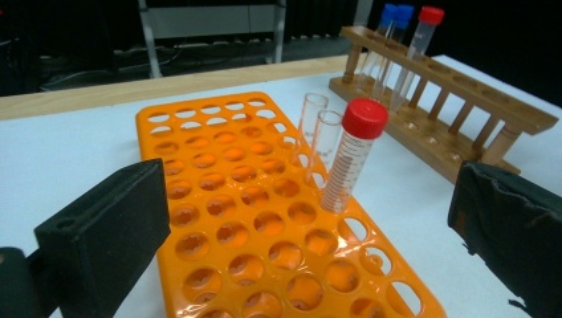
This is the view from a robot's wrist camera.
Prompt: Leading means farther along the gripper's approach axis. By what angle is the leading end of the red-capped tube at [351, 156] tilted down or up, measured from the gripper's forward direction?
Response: 63 degrees down.

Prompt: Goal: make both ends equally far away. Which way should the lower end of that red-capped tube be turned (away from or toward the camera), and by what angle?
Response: Turn it 42 degrees toward the camera.

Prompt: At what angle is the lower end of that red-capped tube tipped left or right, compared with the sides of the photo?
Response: 22 degrees left.

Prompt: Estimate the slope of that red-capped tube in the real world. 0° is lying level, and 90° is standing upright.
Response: 86 degrees.

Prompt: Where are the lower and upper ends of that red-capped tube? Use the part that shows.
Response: [329, 210] and [373, 99]

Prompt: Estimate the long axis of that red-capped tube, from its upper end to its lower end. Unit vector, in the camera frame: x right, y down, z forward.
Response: (-0.12, 0.71, 0.69)

